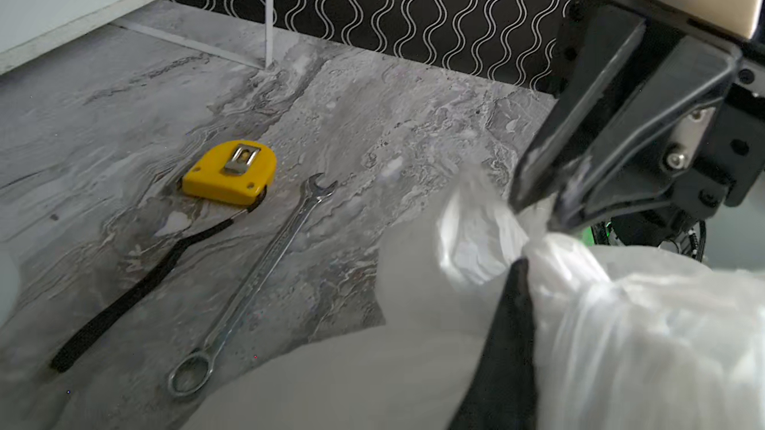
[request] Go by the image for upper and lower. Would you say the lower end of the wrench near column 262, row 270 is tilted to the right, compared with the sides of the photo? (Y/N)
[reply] N
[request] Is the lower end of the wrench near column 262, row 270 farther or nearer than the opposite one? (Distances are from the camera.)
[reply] Nearer.
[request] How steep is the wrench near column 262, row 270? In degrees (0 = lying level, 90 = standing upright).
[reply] 1°.
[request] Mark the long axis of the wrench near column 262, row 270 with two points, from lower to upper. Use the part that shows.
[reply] column 175, row 397 and column 326, row 176
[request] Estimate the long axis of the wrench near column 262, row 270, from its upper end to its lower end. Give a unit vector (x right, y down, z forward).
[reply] (-0.33, 0.74, -0.58)
